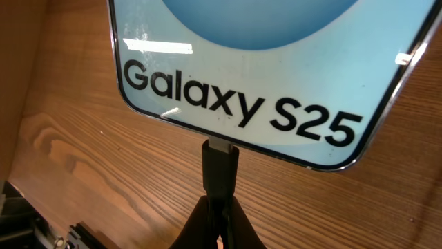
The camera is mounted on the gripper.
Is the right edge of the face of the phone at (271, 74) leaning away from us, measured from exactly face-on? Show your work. Normal (right, down, forward): (-0.37, 0.37, -0.86)
Result: No.
